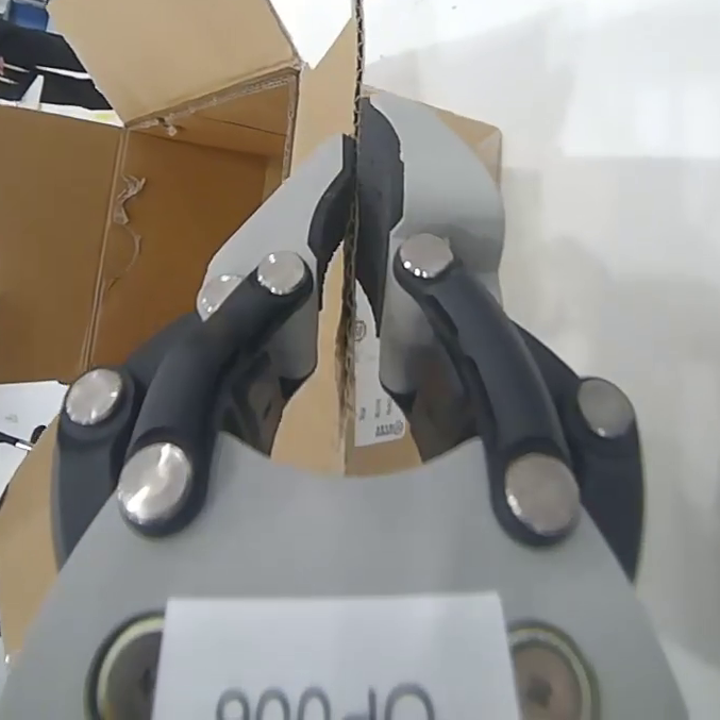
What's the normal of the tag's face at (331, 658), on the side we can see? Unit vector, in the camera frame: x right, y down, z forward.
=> [0.00, -0.53, -0.85]
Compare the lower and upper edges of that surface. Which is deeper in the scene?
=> Upper.
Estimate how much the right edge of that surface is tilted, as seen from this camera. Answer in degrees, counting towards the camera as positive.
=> 2
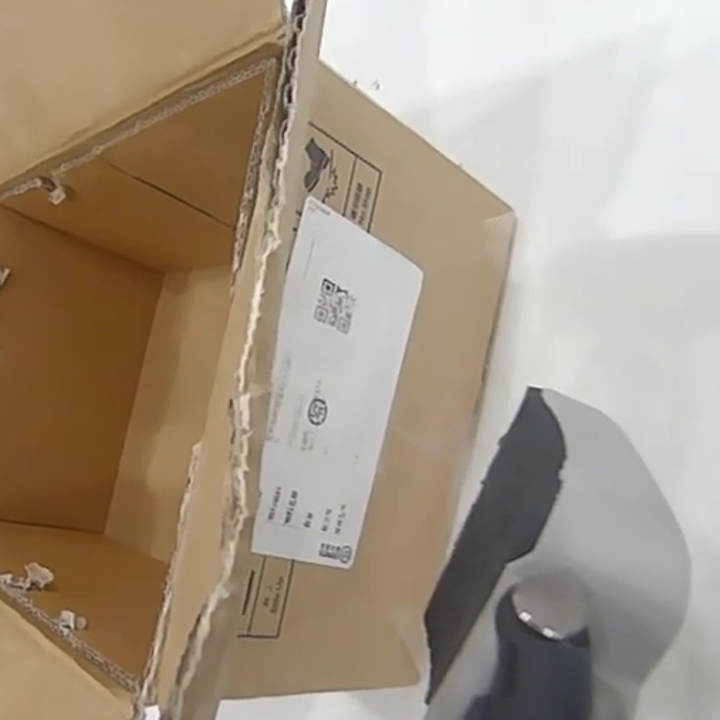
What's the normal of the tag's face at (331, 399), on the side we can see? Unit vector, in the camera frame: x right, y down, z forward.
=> [0.77, 0.06, -0.63]
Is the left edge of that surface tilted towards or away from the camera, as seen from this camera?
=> Towards.
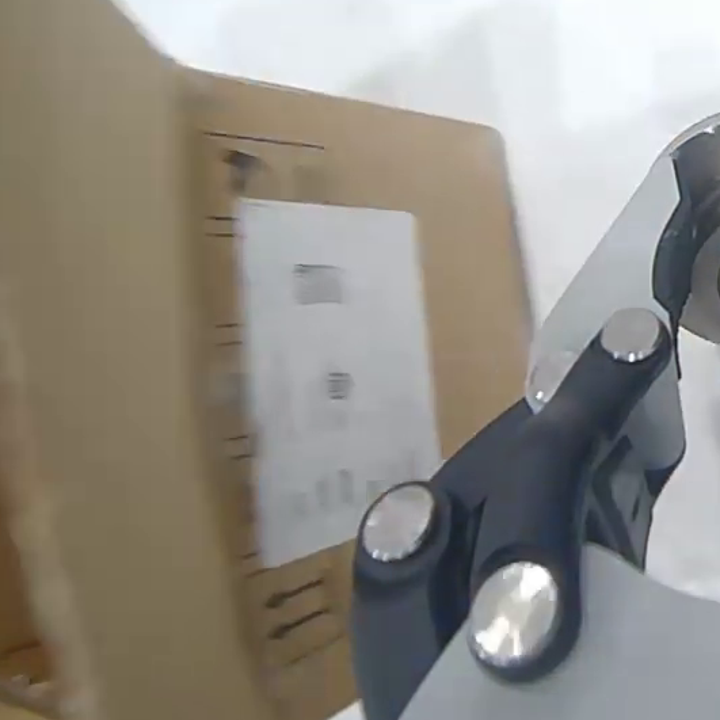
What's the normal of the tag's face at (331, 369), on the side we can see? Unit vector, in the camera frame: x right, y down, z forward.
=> [0.62, -0.13, -0.78]
